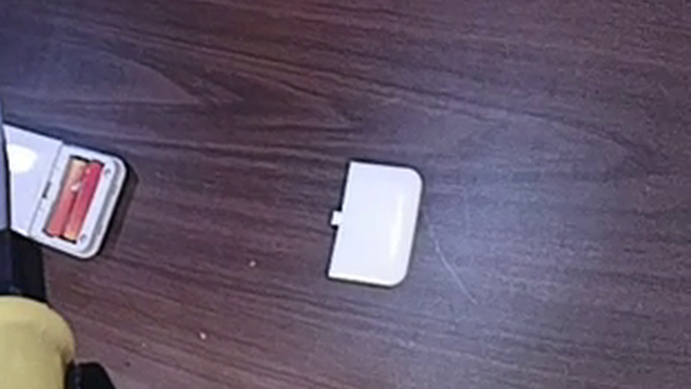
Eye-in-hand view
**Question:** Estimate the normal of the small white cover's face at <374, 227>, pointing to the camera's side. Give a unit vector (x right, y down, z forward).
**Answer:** (-0.09, -0.17, -0.98)

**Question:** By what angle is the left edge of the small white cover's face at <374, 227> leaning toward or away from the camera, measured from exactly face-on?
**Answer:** 3° away.

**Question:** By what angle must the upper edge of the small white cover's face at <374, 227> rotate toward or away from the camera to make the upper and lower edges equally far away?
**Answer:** Turn it 7° toward the camera.

